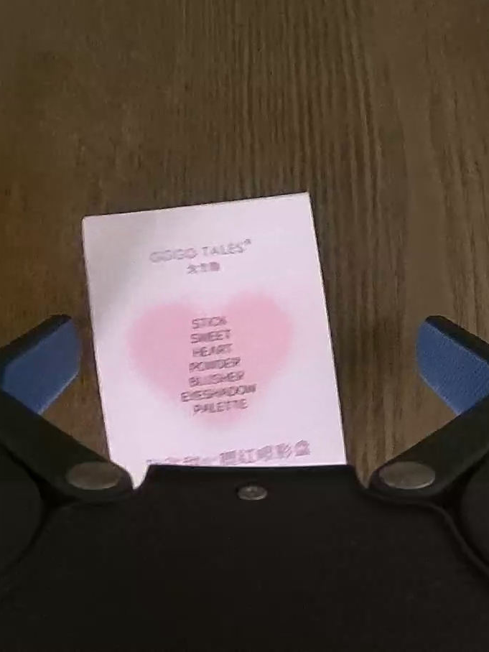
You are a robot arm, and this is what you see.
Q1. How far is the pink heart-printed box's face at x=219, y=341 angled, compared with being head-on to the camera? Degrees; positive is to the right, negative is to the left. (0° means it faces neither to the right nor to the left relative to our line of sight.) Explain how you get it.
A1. Normal (right, down, forward): (0.08, -0.01, -1.00)
Result: 2

